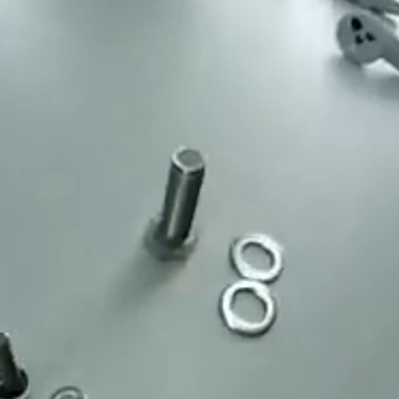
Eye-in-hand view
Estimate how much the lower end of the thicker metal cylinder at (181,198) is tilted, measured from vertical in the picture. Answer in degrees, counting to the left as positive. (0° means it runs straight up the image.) 13
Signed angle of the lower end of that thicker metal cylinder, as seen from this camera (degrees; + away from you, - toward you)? 43
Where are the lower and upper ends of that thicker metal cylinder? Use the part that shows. (168,246) and (191,149)
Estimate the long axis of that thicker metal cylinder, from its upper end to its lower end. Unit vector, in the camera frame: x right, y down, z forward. x=-0.22, y=0.72, z=0.66
